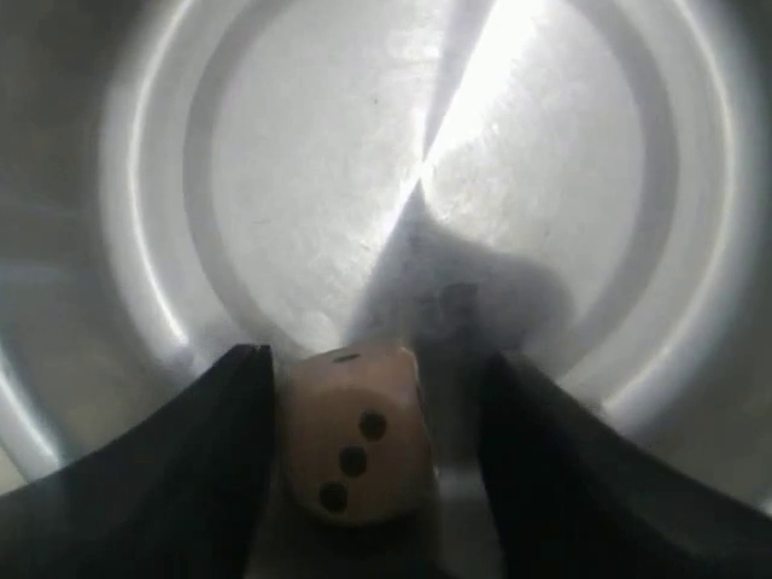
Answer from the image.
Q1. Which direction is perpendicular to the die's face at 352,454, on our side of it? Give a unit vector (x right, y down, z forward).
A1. (-0.01, 0.06, -1.00)

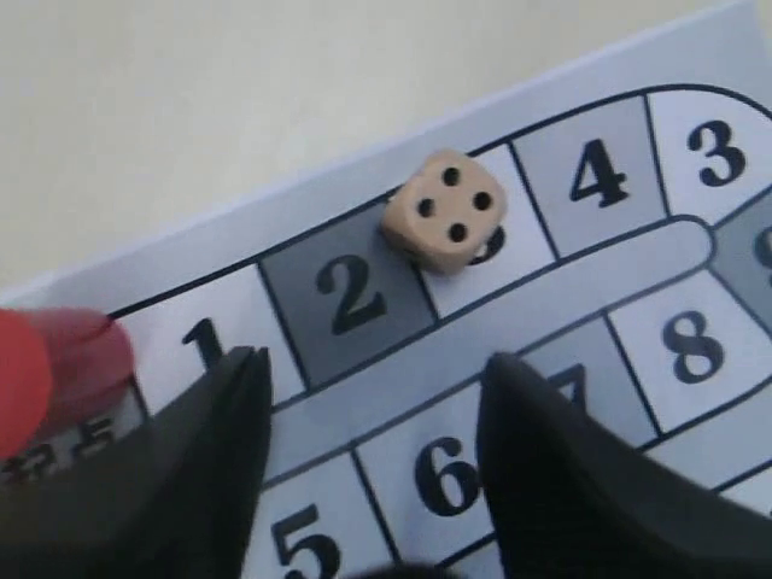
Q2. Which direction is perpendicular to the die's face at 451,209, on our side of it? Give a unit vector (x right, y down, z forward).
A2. (0.06, -0.07, -1.00)

